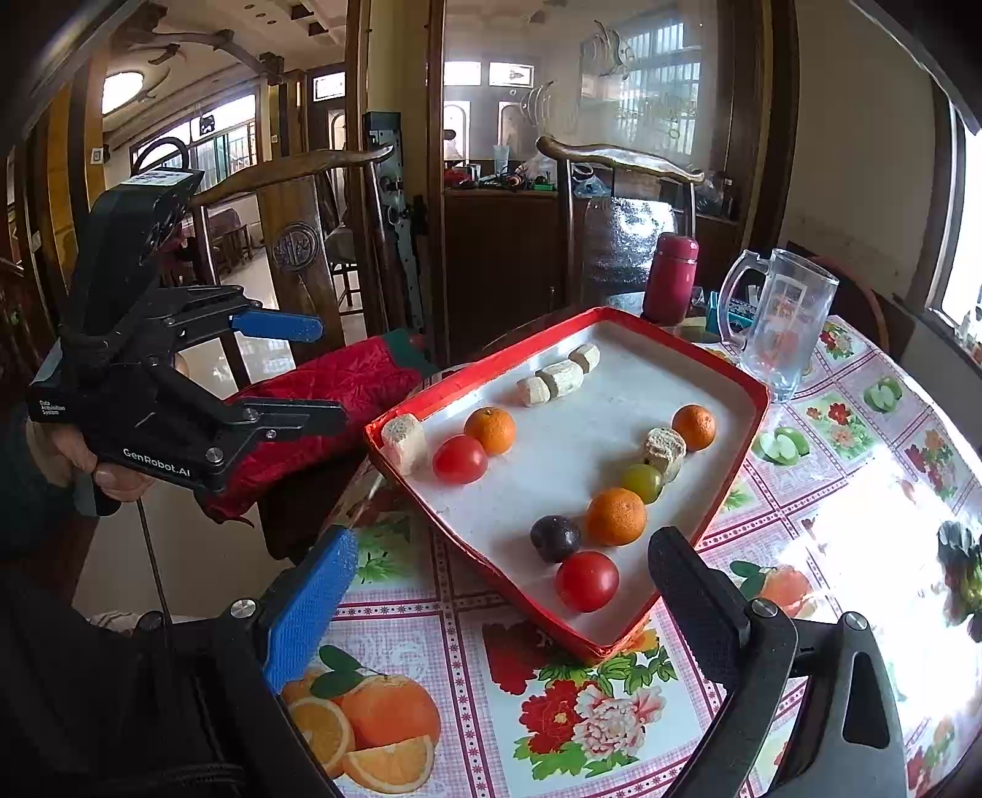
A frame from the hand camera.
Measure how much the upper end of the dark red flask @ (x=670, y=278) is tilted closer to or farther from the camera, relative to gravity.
7° farther from the camera
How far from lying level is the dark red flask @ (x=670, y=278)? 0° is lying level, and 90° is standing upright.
83°
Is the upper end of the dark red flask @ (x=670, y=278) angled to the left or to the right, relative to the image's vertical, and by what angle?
10° to the right
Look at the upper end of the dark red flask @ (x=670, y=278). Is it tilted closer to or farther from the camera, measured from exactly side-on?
Closer to the camera
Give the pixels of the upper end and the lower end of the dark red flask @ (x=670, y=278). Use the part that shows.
(x=678, y=229) and (x=661, y=326)
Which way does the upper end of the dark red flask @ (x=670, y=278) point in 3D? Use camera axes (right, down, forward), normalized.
(0.02, -0.85, -0.53)
